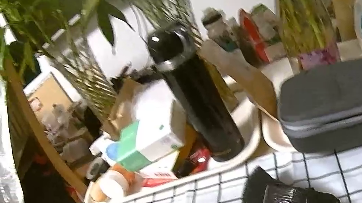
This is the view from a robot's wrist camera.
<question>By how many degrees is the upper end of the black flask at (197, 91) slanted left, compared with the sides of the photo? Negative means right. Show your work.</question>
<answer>Ends: upper (163, 25); lower (234, 157)
Result: 28</answer>
